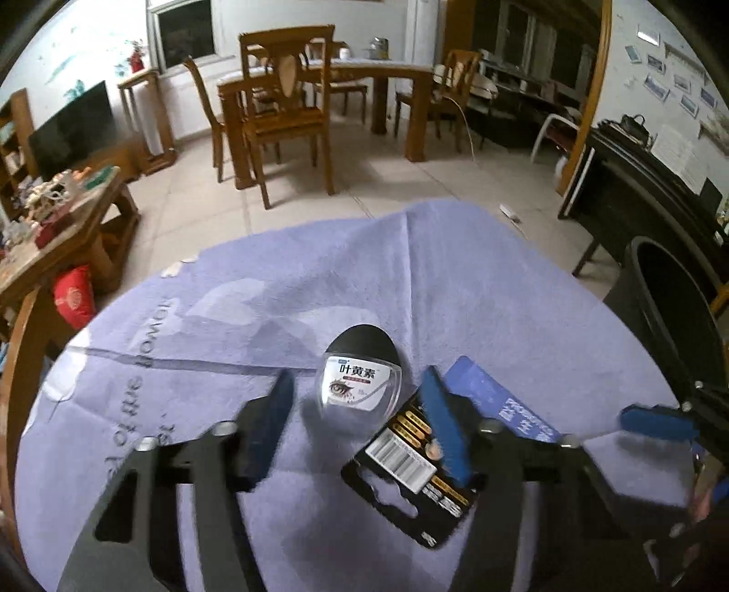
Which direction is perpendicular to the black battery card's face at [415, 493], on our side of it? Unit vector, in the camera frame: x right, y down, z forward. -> [-0.03, -0.62, -0.79]
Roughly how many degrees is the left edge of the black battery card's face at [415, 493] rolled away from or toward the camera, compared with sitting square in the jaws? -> away by 4°
